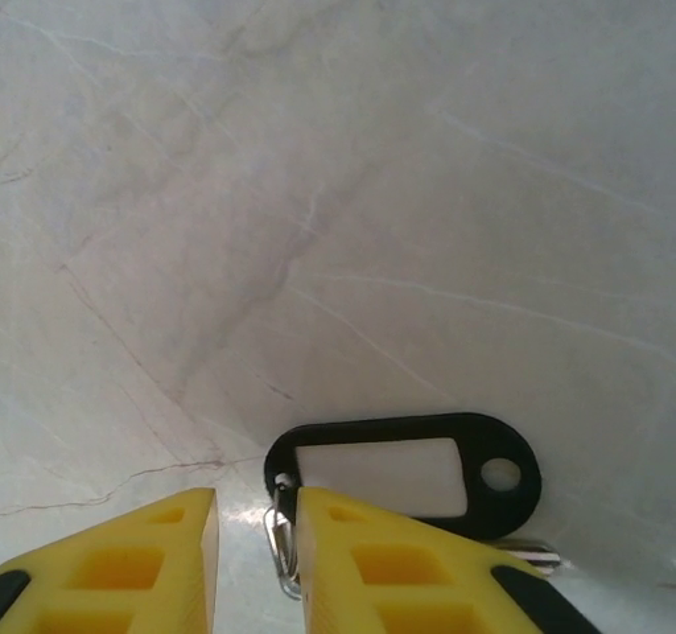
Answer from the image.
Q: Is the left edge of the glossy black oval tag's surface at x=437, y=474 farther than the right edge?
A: yes
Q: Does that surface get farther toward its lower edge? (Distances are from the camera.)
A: yes
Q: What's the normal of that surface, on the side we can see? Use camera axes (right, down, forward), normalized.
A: x=-0.29, y=0.19, z=-0.94
